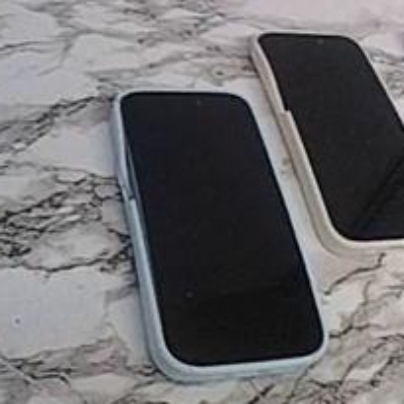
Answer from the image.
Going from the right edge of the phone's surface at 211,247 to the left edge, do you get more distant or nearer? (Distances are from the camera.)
Nearer
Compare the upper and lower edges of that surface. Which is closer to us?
Lower
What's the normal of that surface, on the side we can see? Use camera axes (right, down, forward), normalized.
x=0.25, y=-0.59, z=-0.77
